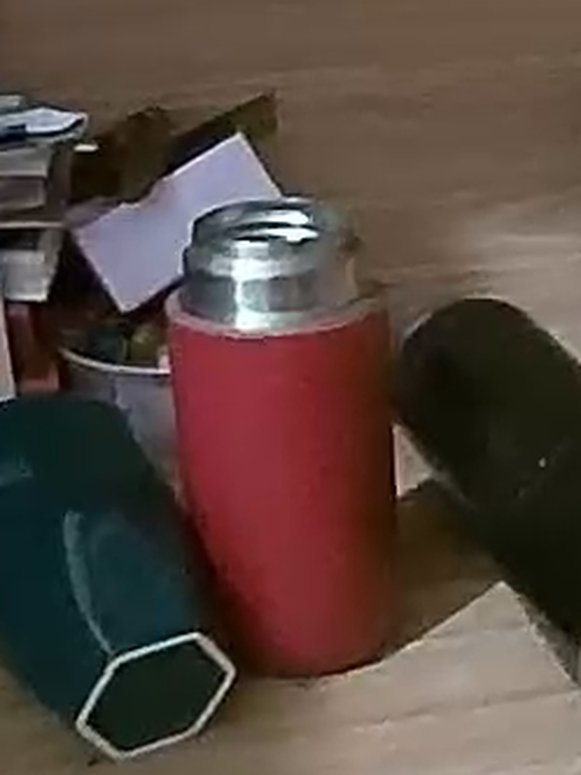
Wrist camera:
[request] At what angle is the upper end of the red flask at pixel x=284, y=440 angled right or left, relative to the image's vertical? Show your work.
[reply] Ends: upper x=260, y=201; lower x=312, y=677
Result: 6° left
